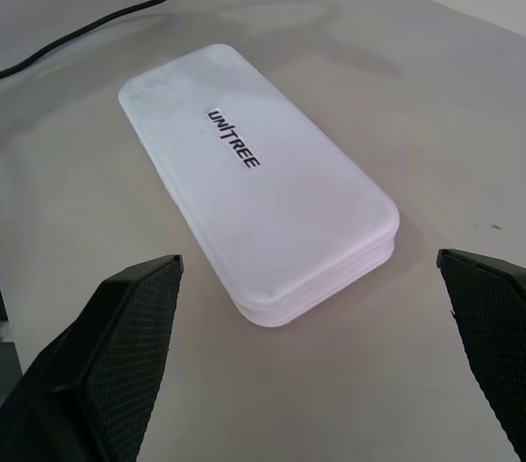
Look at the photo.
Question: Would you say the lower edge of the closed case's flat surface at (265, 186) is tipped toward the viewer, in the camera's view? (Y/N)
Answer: Y

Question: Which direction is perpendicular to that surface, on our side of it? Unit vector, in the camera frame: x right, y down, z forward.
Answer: [-0.17, -0.59, -0.79]

